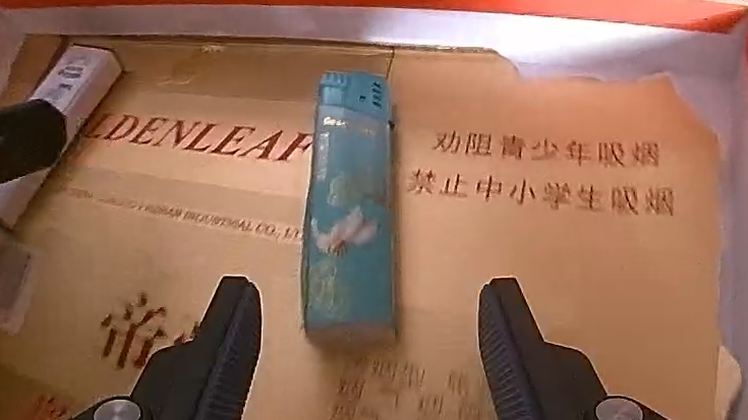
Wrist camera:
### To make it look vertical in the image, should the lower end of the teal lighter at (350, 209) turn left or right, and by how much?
turn it right by 2 degrees

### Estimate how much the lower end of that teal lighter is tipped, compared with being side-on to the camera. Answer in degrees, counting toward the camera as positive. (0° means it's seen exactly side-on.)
33

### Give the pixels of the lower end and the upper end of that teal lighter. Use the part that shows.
(346, 345) and (356, 72)

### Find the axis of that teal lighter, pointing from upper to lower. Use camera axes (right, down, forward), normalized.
x=-0.01, y=0.86, z=-0.51

